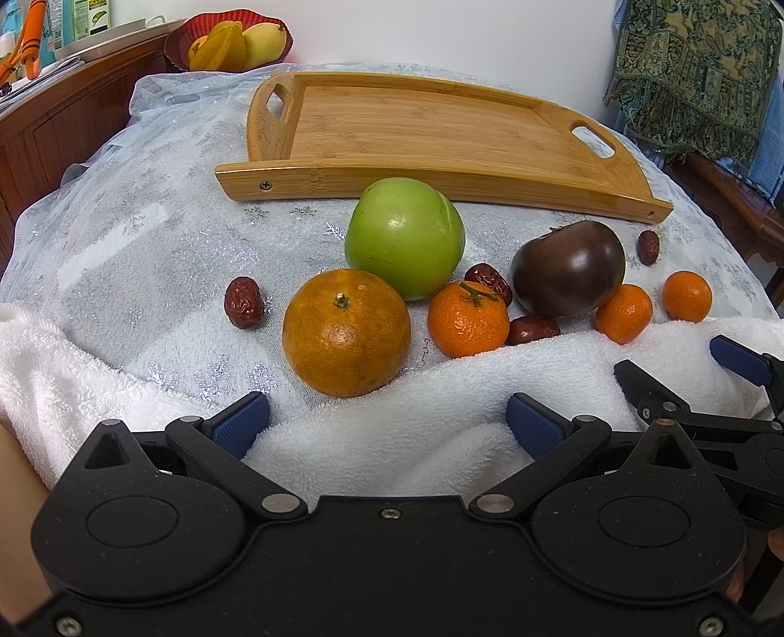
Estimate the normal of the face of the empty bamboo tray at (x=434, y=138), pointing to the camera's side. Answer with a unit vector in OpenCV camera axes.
[0.12, -0.63, -0.77]

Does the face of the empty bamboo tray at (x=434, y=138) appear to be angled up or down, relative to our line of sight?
Up

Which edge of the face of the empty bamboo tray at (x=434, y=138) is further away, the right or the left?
The right edge

